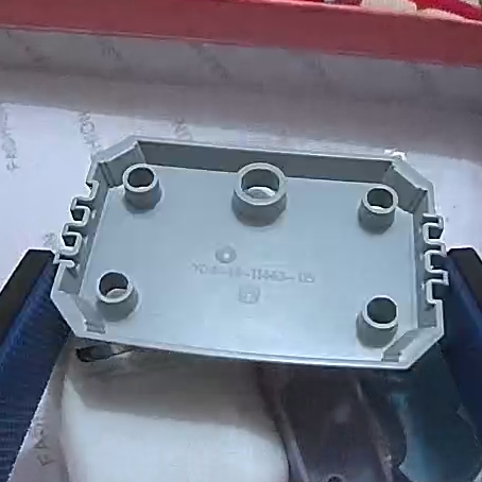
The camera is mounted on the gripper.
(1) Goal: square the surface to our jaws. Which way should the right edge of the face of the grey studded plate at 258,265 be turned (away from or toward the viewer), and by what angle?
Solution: 0 deg
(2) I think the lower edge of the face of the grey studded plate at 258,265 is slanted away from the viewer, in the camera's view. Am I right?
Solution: no
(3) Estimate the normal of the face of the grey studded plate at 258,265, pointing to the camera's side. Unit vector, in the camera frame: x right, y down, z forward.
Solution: [-0.01, -0.47, -0.88]
